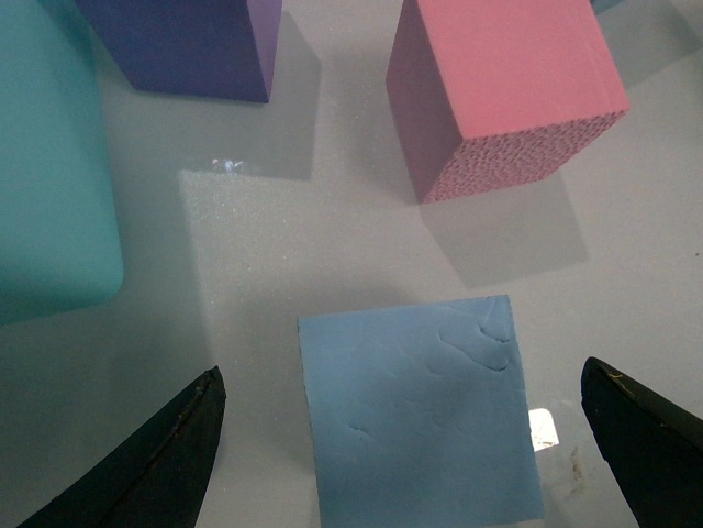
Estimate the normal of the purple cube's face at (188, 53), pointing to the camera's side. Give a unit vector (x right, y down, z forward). [-0.07, 0.98, -0.16]
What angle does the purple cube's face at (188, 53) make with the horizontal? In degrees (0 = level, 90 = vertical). 87 deg
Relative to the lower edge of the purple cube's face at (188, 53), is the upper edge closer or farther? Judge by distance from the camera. closer
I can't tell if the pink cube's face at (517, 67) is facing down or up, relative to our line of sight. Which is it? up
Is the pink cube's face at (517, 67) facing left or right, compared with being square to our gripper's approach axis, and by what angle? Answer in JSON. {"direction": "right", "degrees": 3}
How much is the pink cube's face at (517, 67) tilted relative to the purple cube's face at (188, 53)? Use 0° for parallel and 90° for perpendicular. 88 deg
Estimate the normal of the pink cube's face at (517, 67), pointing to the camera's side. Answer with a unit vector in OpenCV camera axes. [0.06, -0.19, -0.98]
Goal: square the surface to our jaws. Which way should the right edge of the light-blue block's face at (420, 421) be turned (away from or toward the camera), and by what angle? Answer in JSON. {"turn": "toward", "degrees": 2}
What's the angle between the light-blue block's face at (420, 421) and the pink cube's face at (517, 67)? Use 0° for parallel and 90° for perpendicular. 2 deg
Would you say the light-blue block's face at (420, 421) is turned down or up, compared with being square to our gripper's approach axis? up
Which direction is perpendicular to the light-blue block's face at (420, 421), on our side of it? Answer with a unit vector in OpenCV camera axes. [0.05, -0.23, -0.97]
